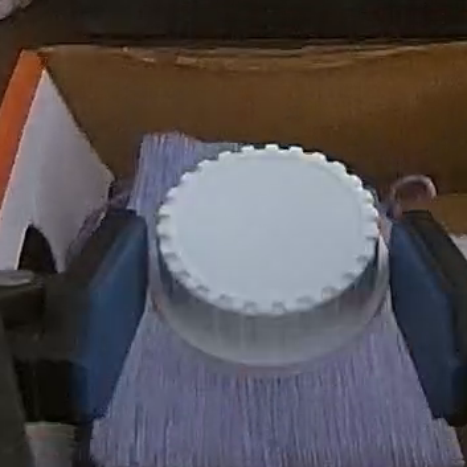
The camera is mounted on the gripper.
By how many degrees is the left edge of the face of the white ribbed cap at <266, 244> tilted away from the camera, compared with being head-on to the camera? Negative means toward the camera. -2
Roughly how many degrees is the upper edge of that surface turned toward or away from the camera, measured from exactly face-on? Away by 42 degrees.
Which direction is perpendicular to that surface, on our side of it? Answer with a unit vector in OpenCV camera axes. (0.00, -0.67, -0.74)
